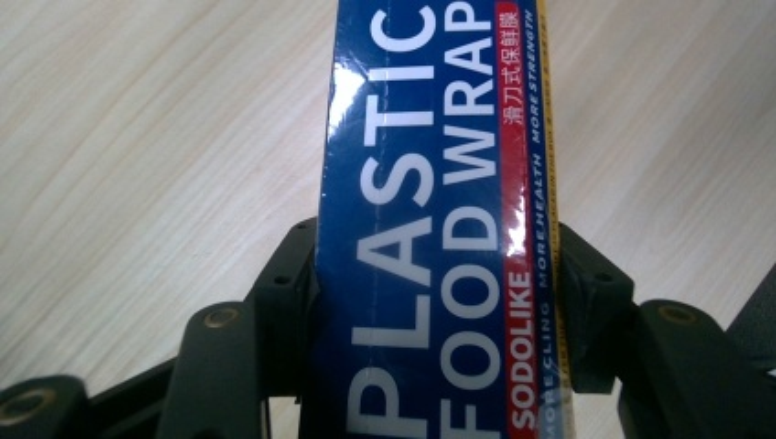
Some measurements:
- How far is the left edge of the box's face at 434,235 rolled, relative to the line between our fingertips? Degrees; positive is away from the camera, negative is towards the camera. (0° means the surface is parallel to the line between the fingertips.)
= 7
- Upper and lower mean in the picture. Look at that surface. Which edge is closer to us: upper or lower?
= Lower.
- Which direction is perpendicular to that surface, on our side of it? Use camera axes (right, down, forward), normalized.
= (-0.13, -0.25, -0.96)
